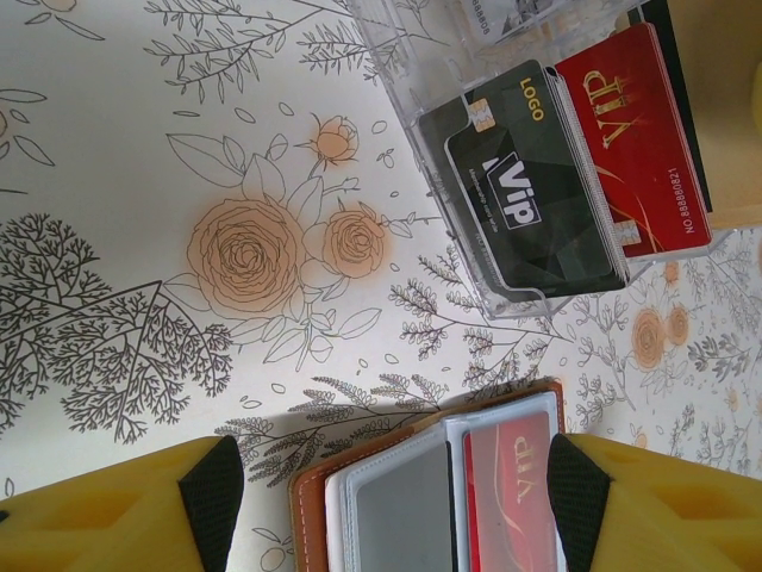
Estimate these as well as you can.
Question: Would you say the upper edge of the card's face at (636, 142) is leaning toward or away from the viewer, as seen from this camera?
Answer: toward

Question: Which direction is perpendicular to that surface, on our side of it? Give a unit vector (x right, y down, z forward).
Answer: [-0.51, 0.47, -0.72]

